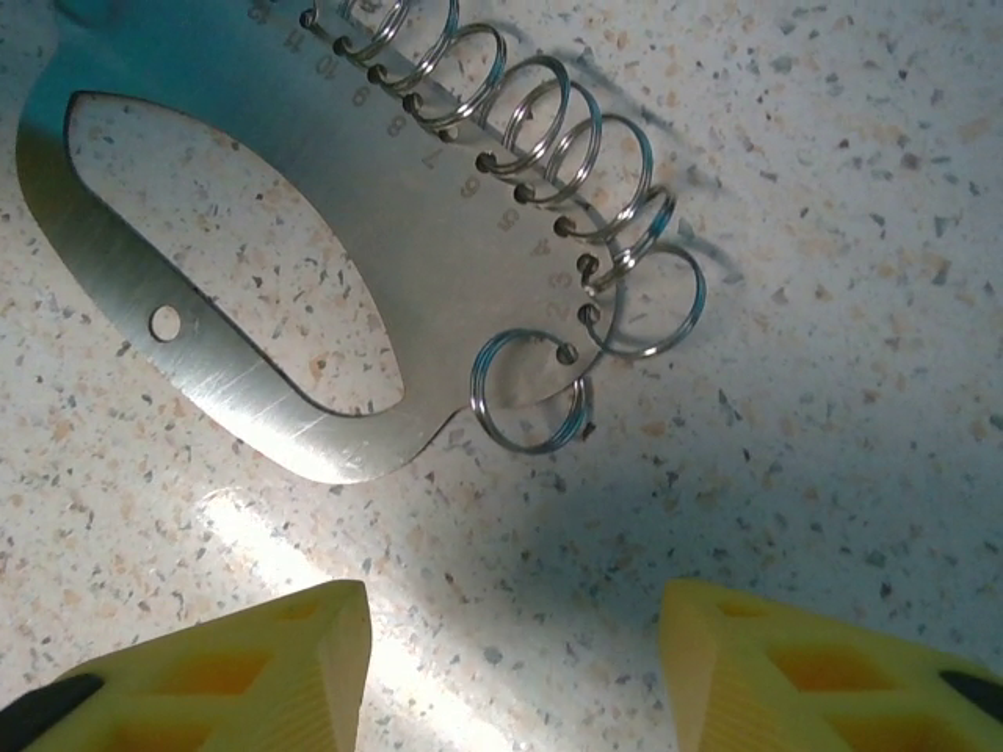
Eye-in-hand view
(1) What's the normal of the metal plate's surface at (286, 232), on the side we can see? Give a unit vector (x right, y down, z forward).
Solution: x=-0.17, y=-0.03, z=-0.98
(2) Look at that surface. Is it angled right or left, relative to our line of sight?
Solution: Left.
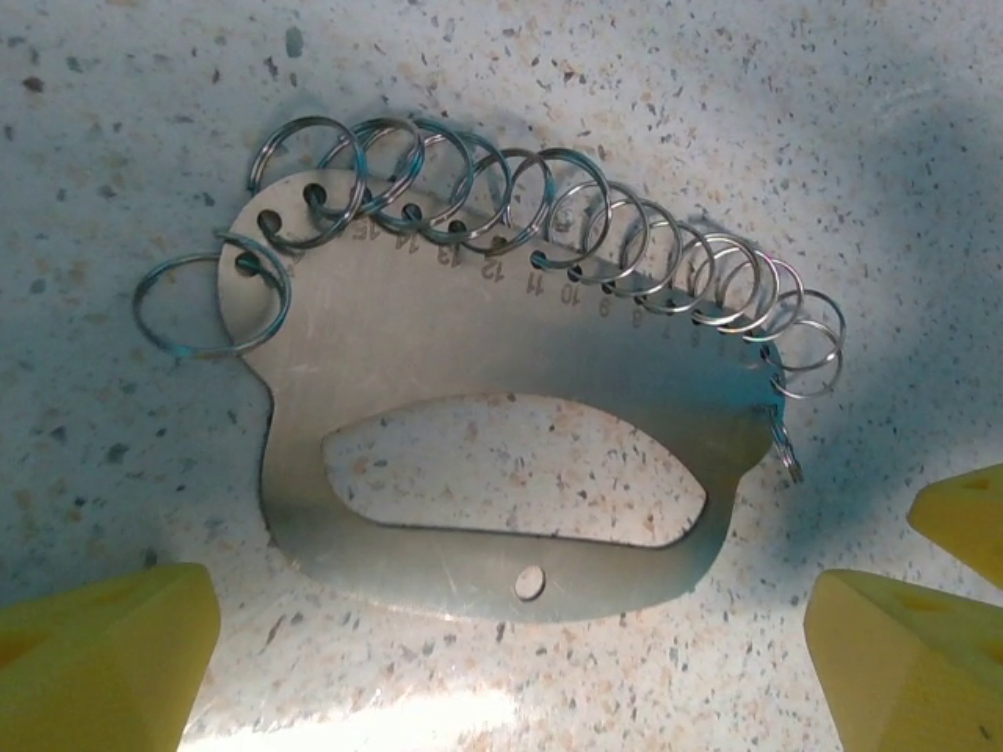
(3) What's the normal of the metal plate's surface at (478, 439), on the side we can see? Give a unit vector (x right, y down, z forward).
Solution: x=0.49, y=0.01, z=-0.87
